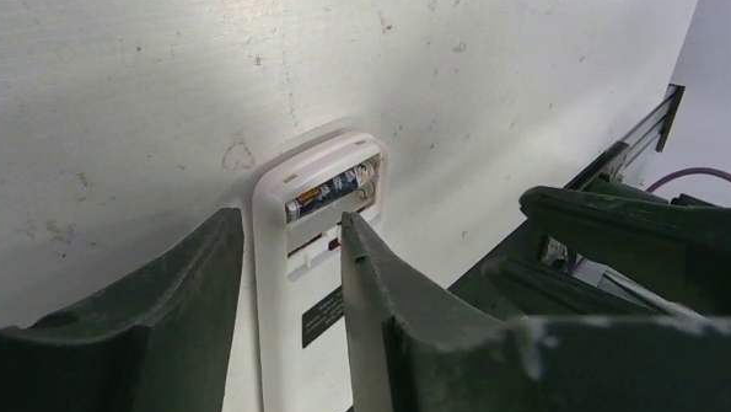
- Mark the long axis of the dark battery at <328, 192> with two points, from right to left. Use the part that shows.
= <373, 169> and <284, 214>
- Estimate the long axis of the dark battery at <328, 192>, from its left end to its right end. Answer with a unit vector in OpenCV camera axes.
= [0.61, -0.35, 0.71]
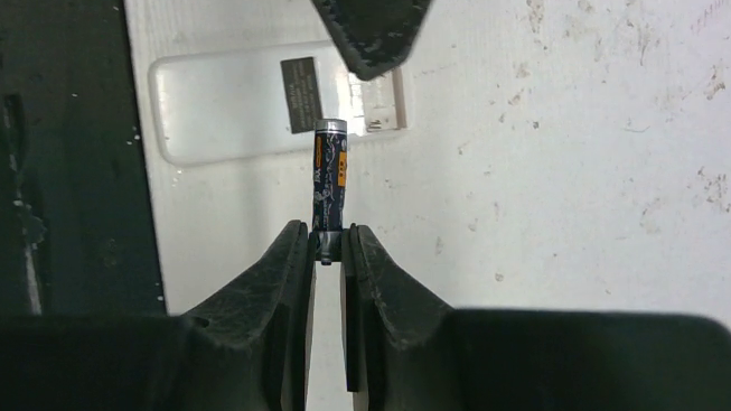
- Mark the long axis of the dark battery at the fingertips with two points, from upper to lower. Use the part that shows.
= <330, 120> and <327, 263>
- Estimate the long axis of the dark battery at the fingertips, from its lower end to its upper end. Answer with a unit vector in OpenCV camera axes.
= [0.02, -1.00, -0.03]
